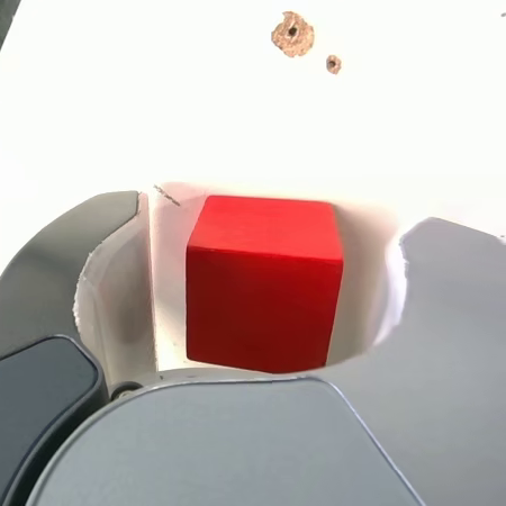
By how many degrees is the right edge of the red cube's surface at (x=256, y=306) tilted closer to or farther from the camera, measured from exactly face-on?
3° closer to the camera
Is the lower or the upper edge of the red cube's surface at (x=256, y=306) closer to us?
the upper edge
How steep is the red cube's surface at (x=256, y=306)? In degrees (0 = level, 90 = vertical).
5°
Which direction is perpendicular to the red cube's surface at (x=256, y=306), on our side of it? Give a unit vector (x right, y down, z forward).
(-0.05, 0.39, -0.92)
